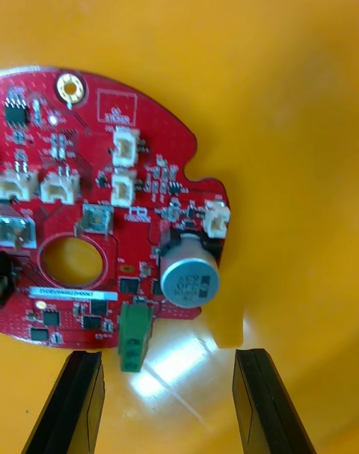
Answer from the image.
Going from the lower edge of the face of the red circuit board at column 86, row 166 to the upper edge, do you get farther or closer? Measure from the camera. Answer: closer
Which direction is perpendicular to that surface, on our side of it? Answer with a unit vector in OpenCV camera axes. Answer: [0.08, 0.43, -0.90]
